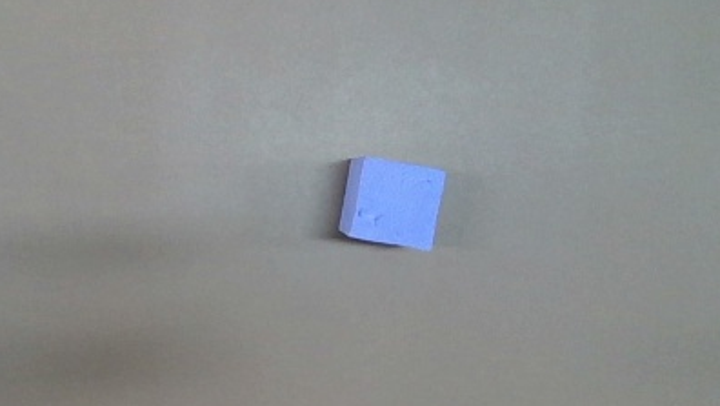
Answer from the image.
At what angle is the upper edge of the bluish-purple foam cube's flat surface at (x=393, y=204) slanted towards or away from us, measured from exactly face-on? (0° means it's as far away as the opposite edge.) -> 3° towards us
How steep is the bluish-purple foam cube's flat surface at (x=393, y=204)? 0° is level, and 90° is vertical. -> 1°
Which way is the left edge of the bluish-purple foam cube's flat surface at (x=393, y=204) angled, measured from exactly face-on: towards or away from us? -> Towards us
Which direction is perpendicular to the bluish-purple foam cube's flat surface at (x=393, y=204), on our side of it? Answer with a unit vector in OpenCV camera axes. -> x=0.17, y=0.05, z=-0.98
